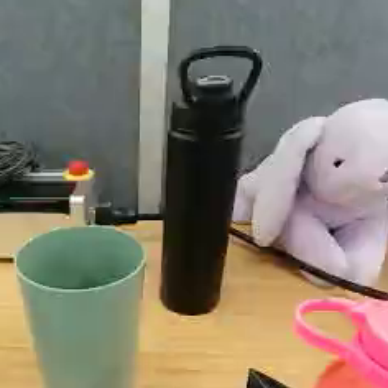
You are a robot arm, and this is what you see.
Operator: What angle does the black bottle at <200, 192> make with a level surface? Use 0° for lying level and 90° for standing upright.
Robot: 88 degrees
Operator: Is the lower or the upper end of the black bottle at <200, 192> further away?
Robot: Lower
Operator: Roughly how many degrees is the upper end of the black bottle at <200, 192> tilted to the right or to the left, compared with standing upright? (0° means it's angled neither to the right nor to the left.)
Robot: Left by 1 degree
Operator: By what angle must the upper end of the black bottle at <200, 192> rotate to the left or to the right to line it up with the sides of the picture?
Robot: Turn it left by 6 degrees
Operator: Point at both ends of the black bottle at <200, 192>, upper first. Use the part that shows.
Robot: <214, 47> and <187, 315>
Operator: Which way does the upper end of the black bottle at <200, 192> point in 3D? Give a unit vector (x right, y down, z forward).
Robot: x=0.06, y=-0.93, z=-0.37
